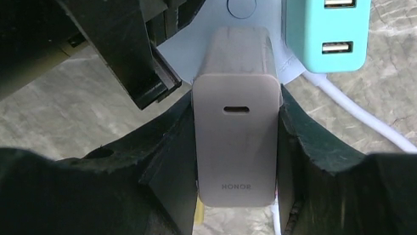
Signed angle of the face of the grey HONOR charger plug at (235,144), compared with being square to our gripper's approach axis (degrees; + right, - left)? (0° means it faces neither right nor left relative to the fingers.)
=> 4
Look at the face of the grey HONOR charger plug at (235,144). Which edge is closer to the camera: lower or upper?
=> the upper edge
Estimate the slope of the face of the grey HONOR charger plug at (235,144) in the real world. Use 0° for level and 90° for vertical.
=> 5°
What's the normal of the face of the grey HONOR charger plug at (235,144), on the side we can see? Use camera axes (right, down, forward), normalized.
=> [-0.07, 0.45, -0.89]
